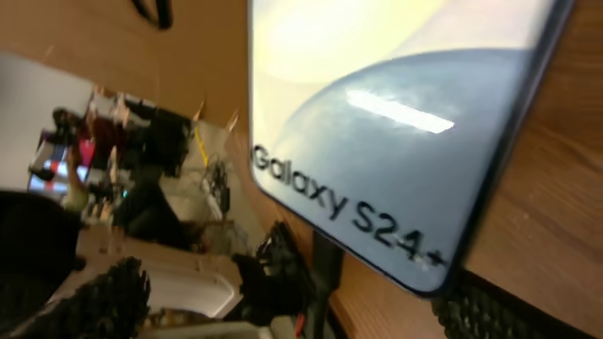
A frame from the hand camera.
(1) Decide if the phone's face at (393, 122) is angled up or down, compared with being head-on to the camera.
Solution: down
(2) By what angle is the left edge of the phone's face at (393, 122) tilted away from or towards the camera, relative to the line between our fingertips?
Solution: away from the camera by 46 deg
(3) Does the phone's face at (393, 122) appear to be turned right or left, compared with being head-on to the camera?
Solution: left
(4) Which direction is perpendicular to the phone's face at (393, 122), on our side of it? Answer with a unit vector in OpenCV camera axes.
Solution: [-0.71, 0.24, -0.66]
